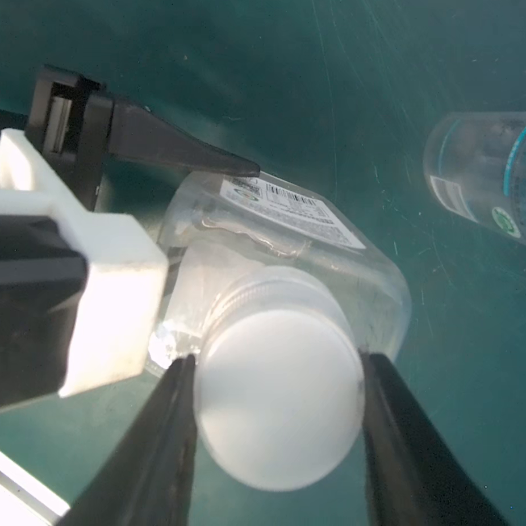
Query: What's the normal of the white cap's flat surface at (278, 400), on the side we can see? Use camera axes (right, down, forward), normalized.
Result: [0.03, 0.30, -0.95]
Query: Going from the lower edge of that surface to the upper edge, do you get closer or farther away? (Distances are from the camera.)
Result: closer
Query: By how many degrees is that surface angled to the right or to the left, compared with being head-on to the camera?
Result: right by 4°
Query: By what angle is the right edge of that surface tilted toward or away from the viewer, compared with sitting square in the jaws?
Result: away by 2°
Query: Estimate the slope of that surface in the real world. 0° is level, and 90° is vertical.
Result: 3°
